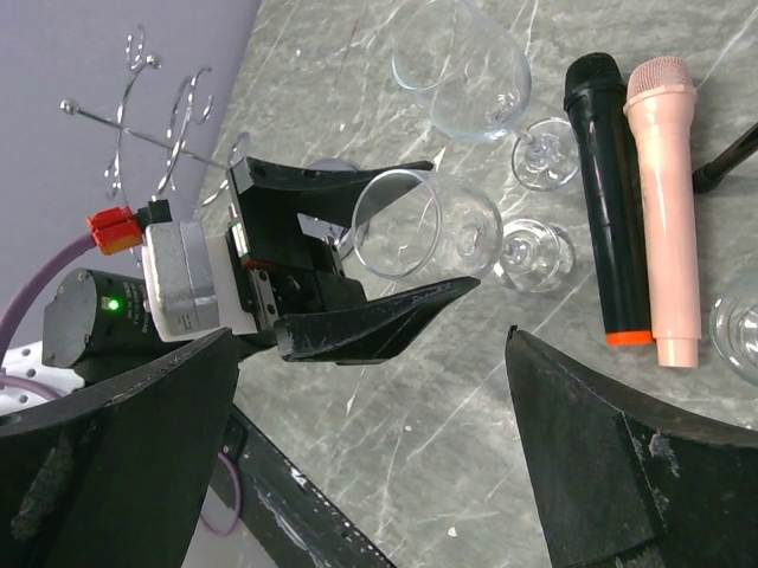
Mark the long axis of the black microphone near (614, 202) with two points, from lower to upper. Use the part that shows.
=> (632, 344) and (594, 53)
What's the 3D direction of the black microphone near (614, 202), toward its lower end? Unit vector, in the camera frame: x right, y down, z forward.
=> x=0.05, y=0.99, z=-0.14
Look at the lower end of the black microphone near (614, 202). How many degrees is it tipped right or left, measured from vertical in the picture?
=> right by 8°
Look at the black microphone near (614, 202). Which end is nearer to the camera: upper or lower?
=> lower
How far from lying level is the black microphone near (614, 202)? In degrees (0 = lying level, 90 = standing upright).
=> 4°
